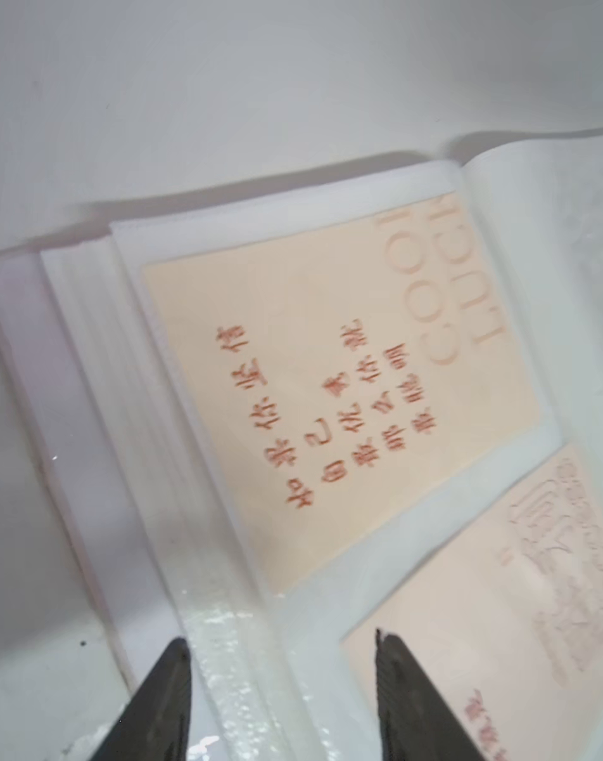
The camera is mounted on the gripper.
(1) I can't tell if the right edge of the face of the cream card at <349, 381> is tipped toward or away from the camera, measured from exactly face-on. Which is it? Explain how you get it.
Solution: Normal (right, down, forward): x=0.47, y=-0.17, z=-0.87
Result: away
